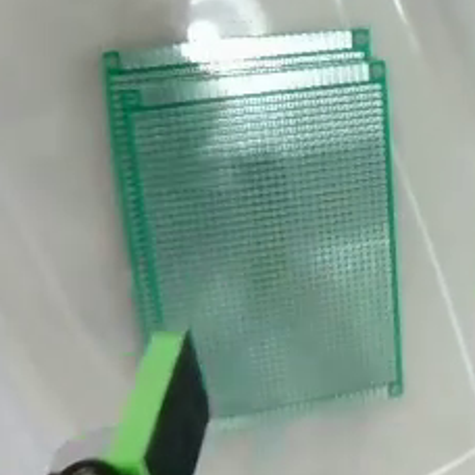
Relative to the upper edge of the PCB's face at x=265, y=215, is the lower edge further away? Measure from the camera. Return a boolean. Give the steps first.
Normal (right, down, forward): x=0.13, y=0.34, z=-0.93
Result: true
